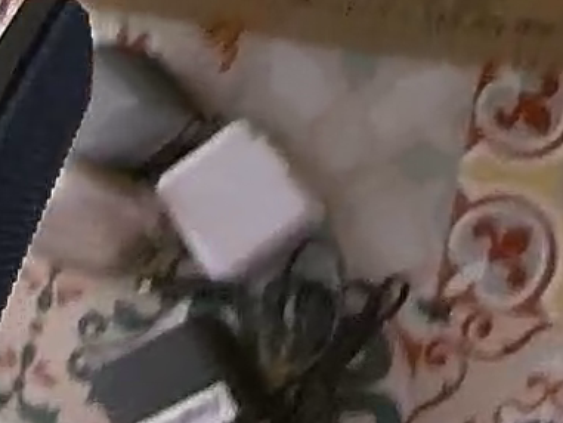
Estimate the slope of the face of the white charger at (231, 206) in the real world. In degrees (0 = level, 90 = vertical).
2 deg
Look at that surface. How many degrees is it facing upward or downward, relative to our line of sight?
10 deg upward
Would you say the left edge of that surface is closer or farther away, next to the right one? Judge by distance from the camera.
Farther away
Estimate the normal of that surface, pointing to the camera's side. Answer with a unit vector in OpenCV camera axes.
x=-0.19, y=-0.16, z=-0.97
